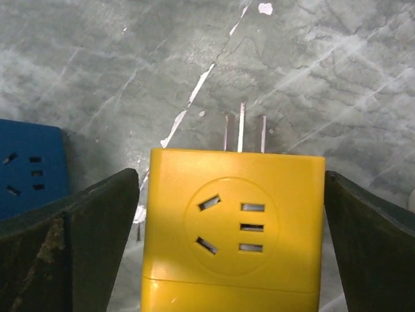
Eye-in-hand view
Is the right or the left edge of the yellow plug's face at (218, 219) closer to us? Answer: Right.
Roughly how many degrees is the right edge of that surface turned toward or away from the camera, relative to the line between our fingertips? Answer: 4° toward.
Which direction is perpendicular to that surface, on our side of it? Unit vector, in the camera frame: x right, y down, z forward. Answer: (-0.19, 0.00, -0.98)
